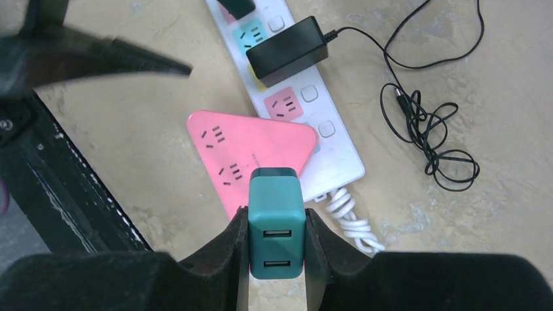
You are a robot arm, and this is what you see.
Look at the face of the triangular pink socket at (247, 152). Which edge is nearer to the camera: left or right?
The right edge

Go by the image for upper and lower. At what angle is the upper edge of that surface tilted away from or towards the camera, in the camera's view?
2 deg towards the camera

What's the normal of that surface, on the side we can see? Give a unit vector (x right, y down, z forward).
x=-0.19, y=0.04, z=-0.98

